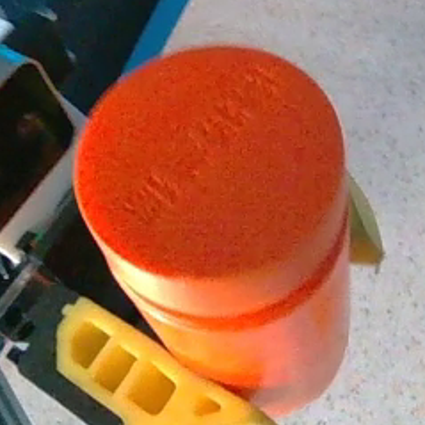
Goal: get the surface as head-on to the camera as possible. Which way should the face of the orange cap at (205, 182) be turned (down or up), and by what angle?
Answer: Turn it 24° down.
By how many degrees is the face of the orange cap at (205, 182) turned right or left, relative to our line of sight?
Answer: 7° left.
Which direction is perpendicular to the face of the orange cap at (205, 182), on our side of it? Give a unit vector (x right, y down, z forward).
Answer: x=-0.10, y=-0.37, z=-0.92
